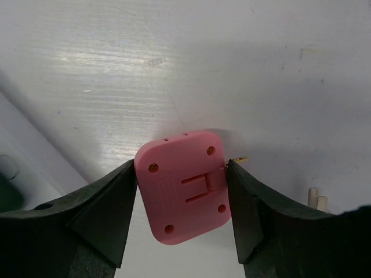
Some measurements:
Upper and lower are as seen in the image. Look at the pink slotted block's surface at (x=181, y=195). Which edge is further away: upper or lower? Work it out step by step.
Normal (right, down, forward): [0.24, 0.14, -0.96]
Result: The lower edge.
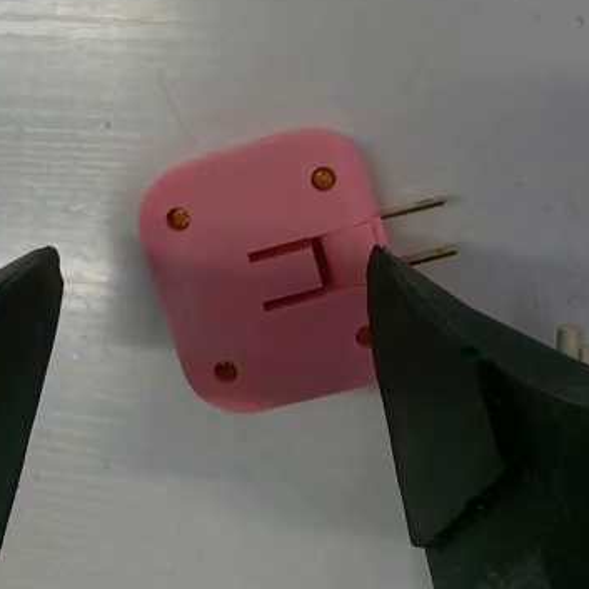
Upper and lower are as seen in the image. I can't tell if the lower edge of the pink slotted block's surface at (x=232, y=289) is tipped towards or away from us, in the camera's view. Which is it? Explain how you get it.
Normal (right, down, forward): [0.00, 0.30, -0.95]
Result: Away from us.
